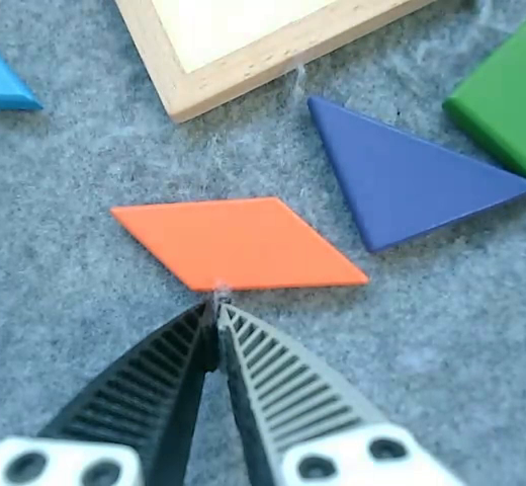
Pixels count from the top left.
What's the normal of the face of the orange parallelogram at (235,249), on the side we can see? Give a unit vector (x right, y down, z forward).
(-0.06, -0.07, -1.00)
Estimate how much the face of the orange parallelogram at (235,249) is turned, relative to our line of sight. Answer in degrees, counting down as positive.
-3
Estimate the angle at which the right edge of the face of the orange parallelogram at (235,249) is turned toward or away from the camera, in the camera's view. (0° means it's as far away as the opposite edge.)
Toward the camera by 7°
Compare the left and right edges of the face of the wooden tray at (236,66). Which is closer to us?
The right edge
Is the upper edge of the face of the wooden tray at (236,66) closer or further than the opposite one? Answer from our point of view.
Further
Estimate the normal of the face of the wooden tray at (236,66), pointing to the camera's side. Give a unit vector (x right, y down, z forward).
(-0.07, -0.10, -0.99)
